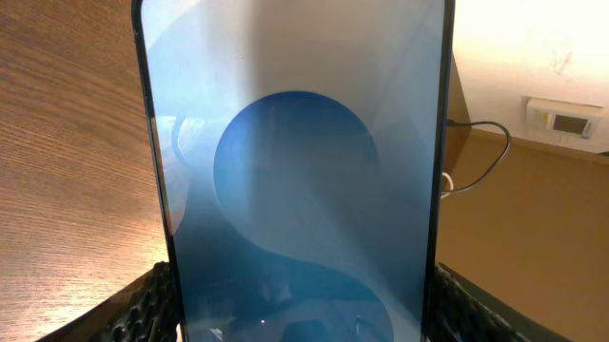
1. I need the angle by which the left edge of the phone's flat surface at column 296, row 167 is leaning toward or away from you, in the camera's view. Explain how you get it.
Normal (right, down, forward): [-0.02, 0.22, -0.98]
Result: 3 deg away from me
